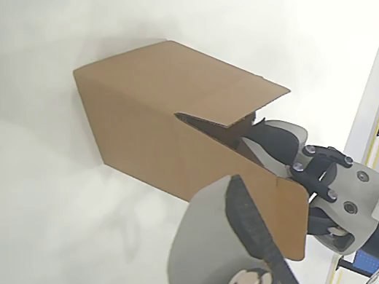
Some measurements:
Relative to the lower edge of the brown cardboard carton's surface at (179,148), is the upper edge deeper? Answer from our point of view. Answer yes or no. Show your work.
Normal (right, down, forward): x=-0.65, y=0.50, z=-0.57
Result: no
